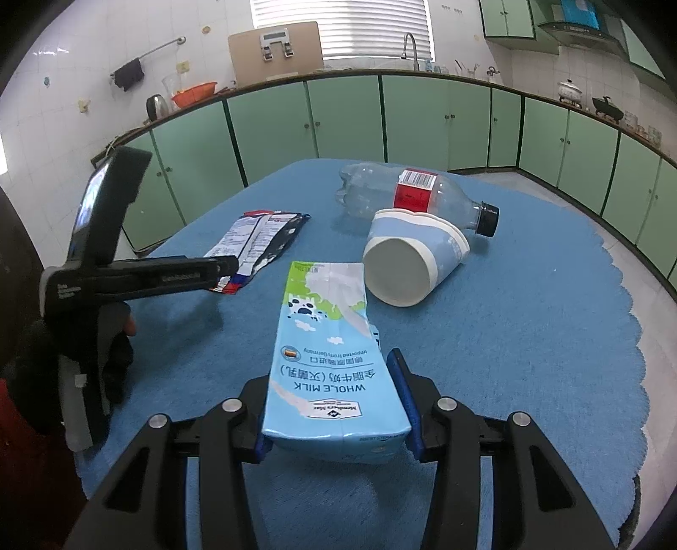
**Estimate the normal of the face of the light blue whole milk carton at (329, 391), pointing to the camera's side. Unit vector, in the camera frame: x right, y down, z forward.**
[0.08, -0.93, -0.36]

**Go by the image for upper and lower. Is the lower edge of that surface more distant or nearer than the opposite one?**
Nearer

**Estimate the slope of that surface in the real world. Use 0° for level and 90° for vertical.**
22 deg

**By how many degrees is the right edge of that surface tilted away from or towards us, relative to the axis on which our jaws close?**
5 deg away from us

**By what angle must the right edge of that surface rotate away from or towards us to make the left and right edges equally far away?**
Turn it 5 deg towards us

